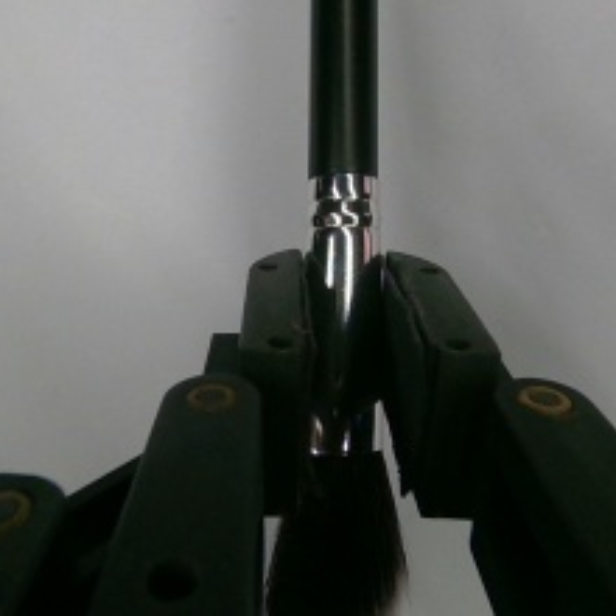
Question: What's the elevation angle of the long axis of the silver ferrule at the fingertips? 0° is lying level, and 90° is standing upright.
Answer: 4 degrees

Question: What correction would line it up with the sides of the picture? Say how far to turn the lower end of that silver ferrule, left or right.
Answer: Turn it 1 degree right

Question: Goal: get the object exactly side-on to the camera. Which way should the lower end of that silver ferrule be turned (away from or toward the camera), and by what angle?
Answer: Turn it 1 degree away from the camera

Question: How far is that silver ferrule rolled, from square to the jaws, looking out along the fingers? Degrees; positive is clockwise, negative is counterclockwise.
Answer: 1

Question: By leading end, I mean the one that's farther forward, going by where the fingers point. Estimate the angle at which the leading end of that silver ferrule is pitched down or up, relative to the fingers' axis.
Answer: 68 degrees up

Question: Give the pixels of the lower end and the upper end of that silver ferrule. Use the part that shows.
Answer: (x=341, y=455) and (x=344, y=174)

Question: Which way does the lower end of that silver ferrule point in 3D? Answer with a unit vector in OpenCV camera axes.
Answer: [-0.02, 1.00, -0.02]

